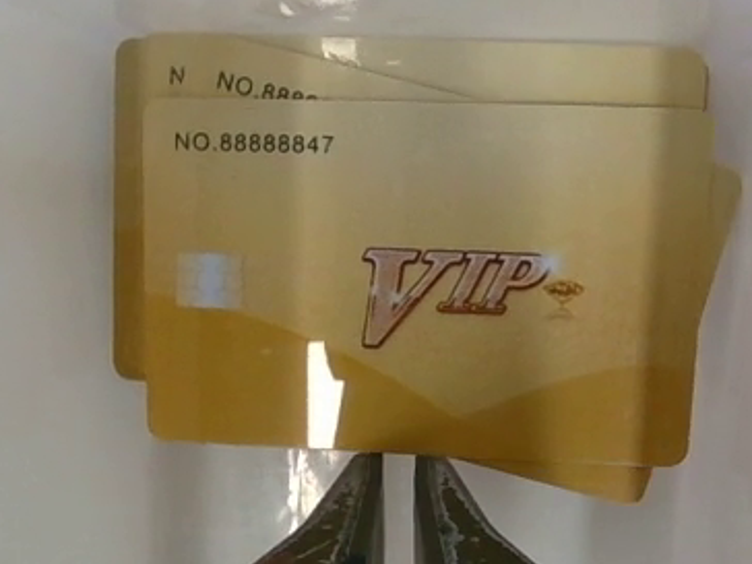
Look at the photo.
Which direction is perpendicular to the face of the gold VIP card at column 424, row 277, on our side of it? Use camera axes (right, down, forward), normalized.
x=-0.06, y=-0.04, z=-1.00

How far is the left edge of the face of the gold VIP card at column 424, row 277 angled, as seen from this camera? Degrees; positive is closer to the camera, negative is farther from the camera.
0

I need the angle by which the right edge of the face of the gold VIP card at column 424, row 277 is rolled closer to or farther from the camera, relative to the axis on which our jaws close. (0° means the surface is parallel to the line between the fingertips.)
Closer to the camera by 1 deg.

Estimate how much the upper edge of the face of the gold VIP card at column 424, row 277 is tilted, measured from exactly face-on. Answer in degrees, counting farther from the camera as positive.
2

